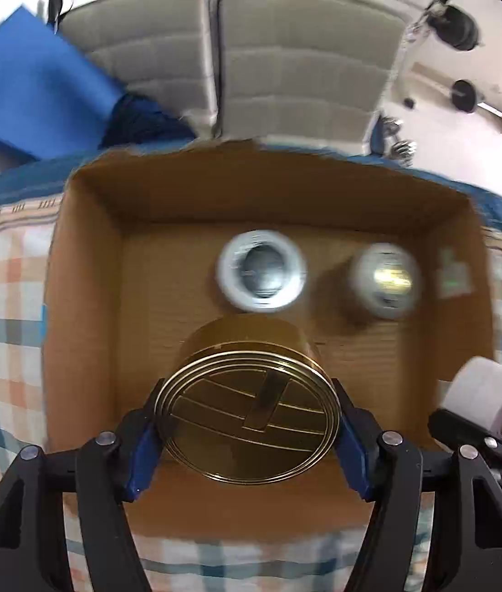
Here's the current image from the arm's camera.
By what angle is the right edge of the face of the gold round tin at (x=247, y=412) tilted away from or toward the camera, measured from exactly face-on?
Toward by 2 deg
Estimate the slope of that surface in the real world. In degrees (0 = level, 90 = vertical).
17 deg
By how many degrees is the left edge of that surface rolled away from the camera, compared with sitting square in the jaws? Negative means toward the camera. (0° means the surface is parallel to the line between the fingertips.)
3
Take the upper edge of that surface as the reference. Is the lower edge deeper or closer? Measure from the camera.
Deeper
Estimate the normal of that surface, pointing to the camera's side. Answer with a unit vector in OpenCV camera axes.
[-0.01, 0.15, -0.99]
